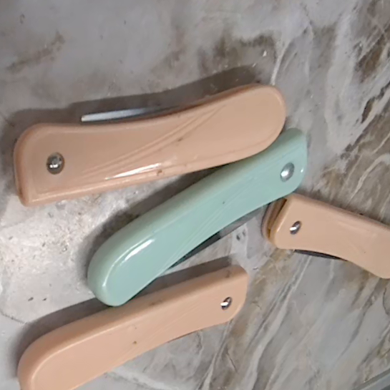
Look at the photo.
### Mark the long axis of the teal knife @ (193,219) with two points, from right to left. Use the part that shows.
(311,145) and (88,285)

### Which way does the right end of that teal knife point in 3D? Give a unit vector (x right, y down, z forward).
x=0.76, y=-0.44, z=0.47

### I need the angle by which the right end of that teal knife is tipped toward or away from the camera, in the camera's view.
Away by 28 degrees.

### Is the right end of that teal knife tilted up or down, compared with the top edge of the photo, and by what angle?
Up by 32 degrees.

